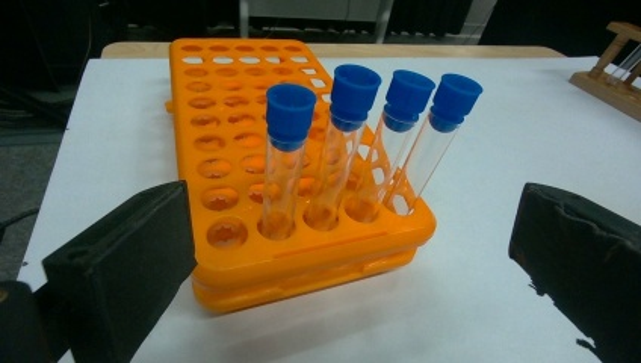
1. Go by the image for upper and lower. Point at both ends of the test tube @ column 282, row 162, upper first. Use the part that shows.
column 292, row 84 and column 274, row 239
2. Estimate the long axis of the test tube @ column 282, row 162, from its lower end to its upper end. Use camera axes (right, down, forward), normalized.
[0.17, -0.67, -0.72]
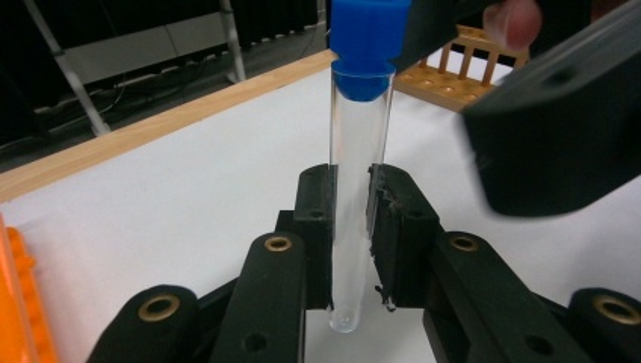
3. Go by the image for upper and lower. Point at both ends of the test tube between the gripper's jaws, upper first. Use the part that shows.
column 361, row 61 and column 344, row 331
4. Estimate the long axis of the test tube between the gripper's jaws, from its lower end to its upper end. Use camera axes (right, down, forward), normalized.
[-0.01, -0.83, -0.55]
